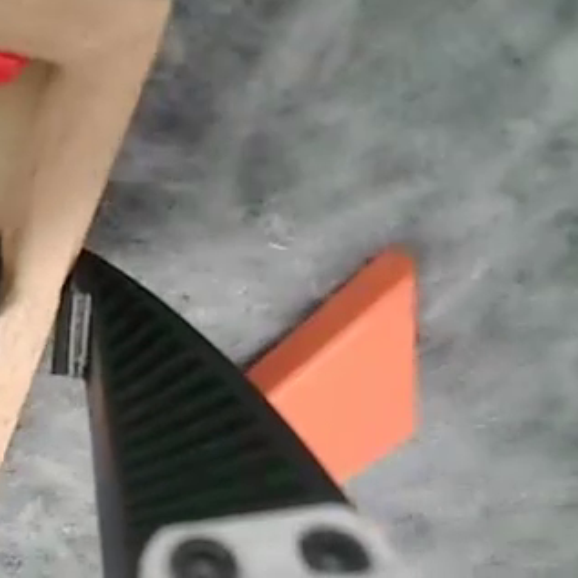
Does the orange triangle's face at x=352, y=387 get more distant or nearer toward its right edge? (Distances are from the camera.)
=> More distant.
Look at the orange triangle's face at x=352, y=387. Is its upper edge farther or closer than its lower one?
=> Closer.
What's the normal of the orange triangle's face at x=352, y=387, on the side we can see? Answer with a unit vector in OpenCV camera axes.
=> (0.17, 0.68, -0.71)
